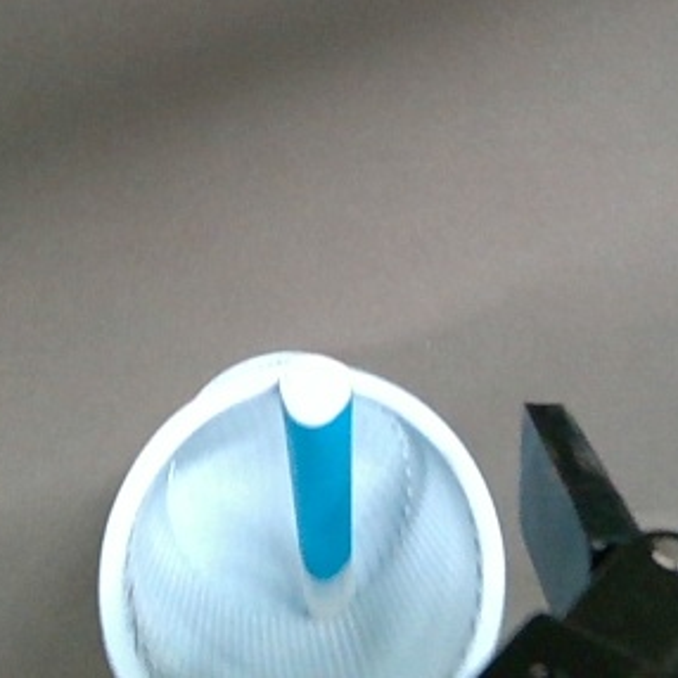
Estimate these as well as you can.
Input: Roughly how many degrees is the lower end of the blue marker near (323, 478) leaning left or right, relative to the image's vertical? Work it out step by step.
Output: Ends: lower (331, 612); upper (316, 356)
Result: right by 3 deg
